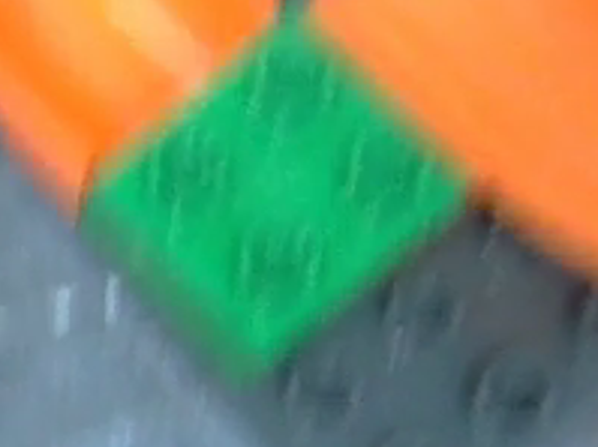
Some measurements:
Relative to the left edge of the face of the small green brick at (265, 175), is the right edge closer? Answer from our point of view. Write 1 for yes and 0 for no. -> 0
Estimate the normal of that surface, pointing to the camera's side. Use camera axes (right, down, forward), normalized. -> (0.21, -0.21, -0.95)
